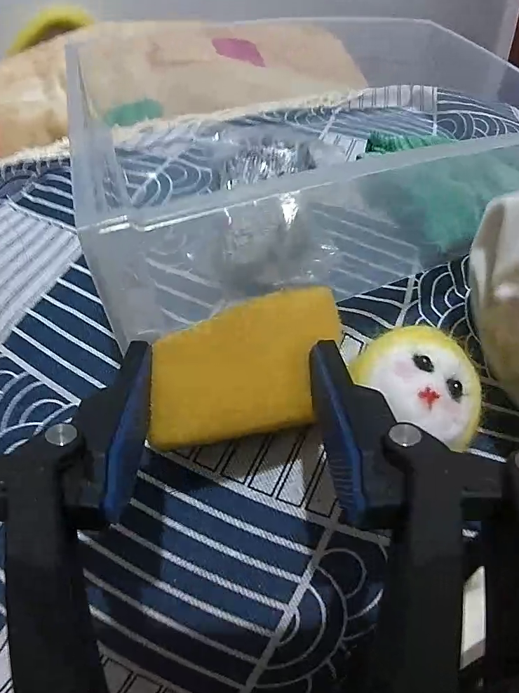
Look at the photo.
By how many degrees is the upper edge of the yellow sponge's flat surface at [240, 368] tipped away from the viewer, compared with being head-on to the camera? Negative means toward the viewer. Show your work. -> Normal (right, down, forward): [0.06, -0.18, -0.98]
Result: 7
